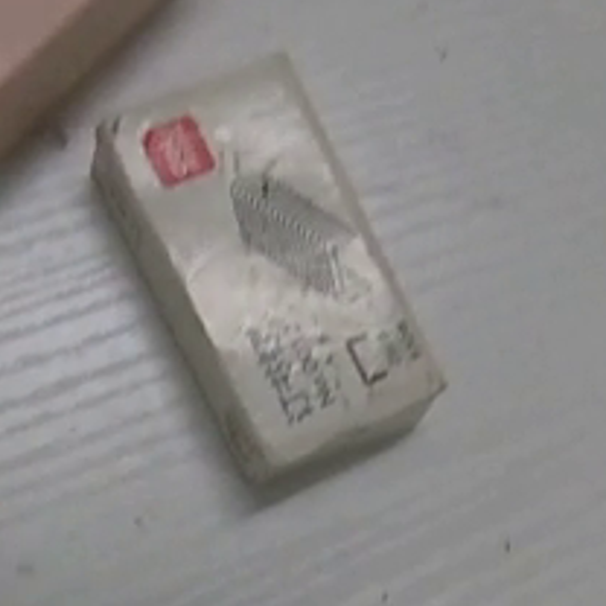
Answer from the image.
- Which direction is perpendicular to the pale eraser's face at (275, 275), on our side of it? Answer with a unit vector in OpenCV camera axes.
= x=0.20, y=-0.31, z=-0.93
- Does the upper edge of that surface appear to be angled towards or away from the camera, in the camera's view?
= Away
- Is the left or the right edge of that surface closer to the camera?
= Left
